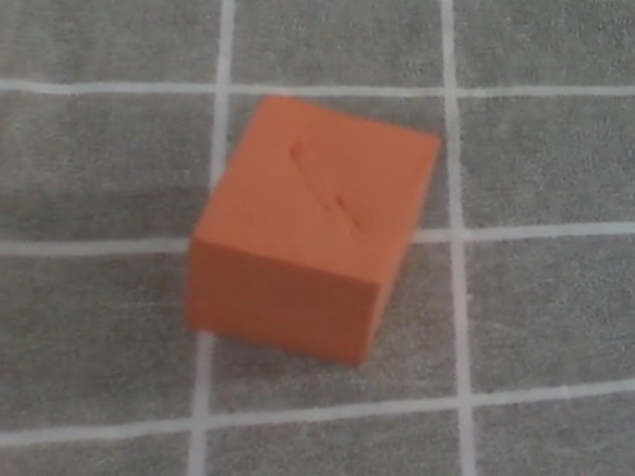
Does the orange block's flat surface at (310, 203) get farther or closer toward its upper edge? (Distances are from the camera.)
farther
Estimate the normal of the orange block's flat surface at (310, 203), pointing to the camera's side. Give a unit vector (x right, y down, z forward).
(0.08, -0.51, -0.85)
